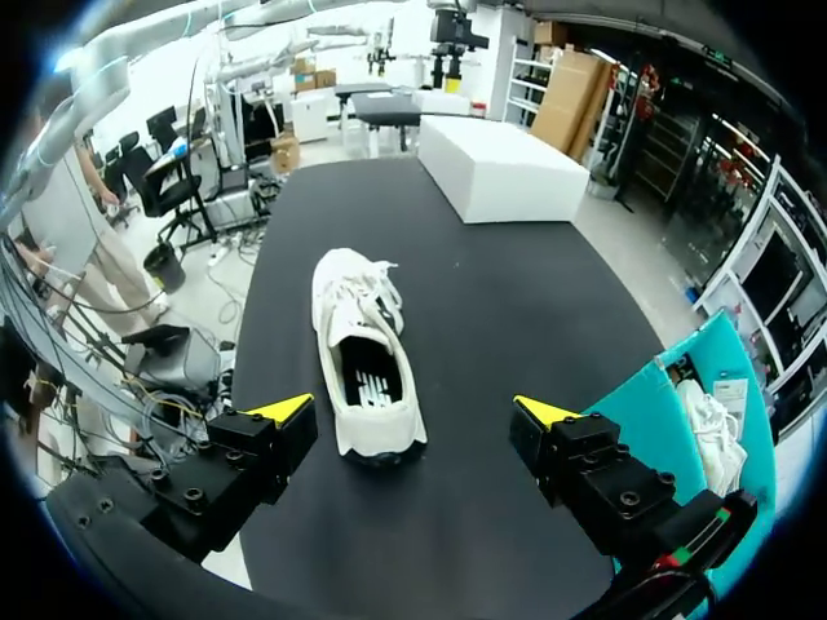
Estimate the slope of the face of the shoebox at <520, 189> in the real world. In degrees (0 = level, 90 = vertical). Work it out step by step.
Normal (right, down, forward): (0.23, 0.79, -0.57)
Up: (0.05, -0.62, -0.78)
Result: 89°.

